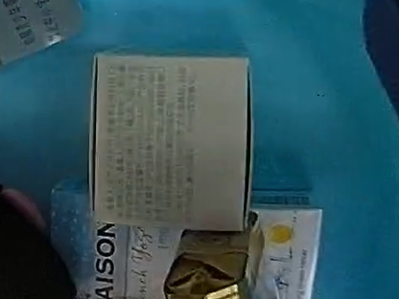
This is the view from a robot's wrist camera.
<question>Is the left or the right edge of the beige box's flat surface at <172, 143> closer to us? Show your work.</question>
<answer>Normal (right, down, forward): x=-0.10, y=0.11, z=-0.99
Result: the right edge</answer>
